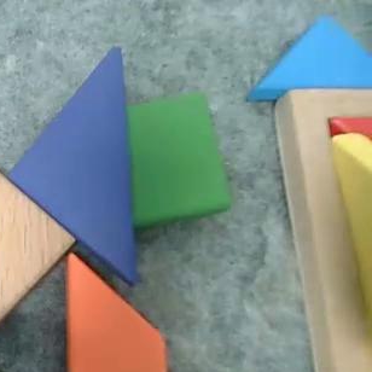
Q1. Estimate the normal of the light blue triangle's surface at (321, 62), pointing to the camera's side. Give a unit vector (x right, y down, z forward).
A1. [0.39, -0.27, -0.88]

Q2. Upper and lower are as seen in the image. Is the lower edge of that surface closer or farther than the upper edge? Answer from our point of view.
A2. closer

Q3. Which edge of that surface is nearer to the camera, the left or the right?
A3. the left edge

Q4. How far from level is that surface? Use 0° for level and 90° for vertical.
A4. 4 degrees

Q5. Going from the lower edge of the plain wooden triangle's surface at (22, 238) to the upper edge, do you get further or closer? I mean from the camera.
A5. further

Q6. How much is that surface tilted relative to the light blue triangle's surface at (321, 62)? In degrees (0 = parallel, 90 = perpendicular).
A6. 2 degrees

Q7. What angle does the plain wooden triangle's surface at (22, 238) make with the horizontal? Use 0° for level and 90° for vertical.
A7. 2 degrees

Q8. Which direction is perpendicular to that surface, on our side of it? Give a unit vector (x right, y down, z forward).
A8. [0.37, -0.30, -0.88]

